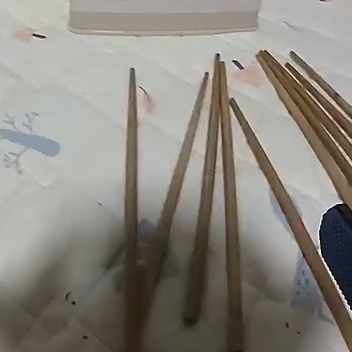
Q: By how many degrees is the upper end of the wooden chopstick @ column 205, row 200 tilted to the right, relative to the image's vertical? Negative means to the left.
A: 6
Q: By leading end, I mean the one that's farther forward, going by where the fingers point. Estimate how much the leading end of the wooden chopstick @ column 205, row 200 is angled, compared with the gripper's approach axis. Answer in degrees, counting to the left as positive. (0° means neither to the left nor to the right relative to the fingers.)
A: -11
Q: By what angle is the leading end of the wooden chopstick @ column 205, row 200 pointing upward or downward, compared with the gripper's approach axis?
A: 25° up
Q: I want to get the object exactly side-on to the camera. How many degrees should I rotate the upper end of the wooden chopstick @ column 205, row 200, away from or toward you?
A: turn it 40° toward me
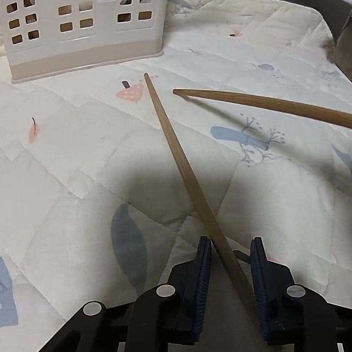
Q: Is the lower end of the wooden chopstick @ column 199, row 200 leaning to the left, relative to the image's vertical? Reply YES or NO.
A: NO
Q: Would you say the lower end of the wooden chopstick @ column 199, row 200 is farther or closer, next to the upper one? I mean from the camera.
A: closer
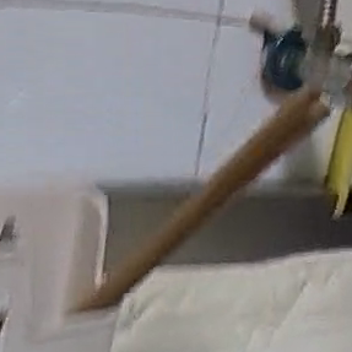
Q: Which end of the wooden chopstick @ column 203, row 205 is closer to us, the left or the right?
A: right
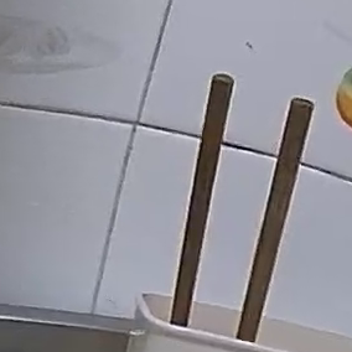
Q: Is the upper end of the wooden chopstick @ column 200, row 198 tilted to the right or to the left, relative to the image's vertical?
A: right
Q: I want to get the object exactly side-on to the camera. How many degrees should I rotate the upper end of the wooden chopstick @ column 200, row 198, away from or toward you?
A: turn it 25° away from me
